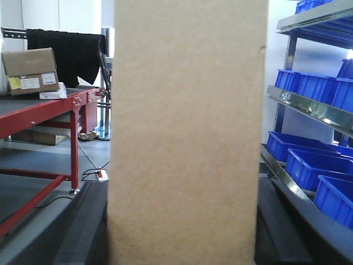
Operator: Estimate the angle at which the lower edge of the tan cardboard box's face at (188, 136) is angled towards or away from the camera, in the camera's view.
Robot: away by 5°
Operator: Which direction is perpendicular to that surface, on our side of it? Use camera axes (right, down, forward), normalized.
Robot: (-0.01, 0.08, -1.00)
